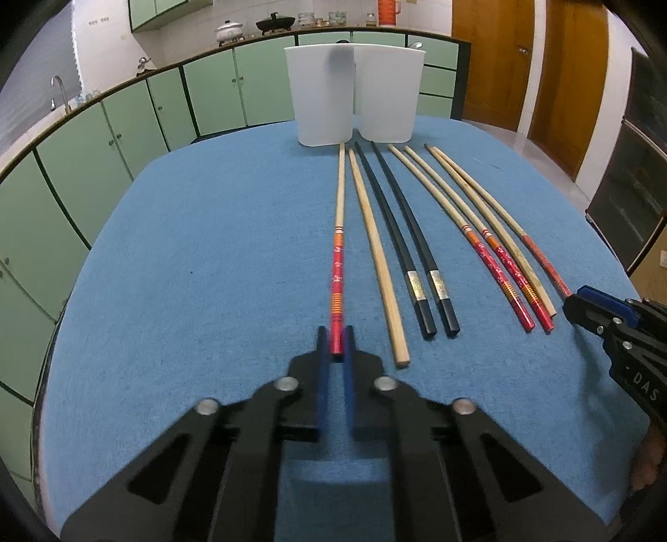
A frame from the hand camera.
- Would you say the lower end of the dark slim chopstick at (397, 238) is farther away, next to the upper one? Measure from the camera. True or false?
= False.
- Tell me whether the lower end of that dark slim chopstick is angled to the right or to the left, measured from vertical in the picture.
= Right.
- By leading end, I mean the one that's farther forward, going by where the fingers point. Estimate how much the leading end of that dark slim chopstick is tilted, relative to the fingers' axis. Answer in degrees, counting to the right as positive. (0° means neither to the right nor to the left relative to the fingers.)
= -6
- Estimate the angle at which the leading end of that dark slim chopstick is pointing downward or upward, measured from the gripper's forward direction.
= Up by 35°.
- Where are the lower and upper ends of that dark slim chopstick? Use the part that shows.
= (430, 337) and (355, 142)
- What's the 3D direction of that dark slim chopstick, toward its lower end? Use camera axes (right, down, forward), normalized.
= x=0.09, y=0.76, z=-0.65
